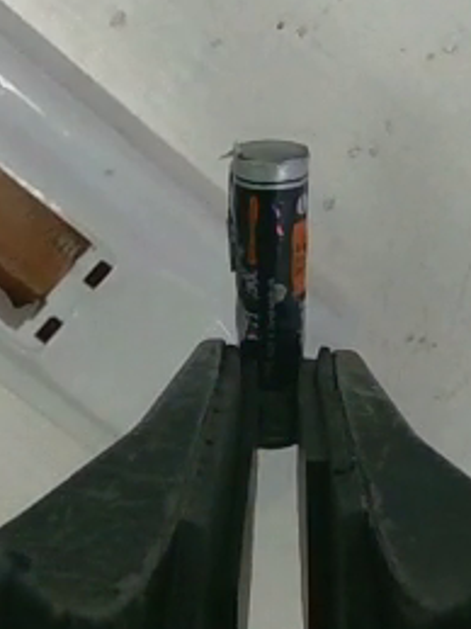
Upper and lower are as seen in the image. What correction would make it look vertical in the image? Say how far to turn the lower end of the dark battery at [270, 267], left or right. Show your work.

Ends: lower [273, 394]; upper [266, 141]
Result: Turn it left by 2°

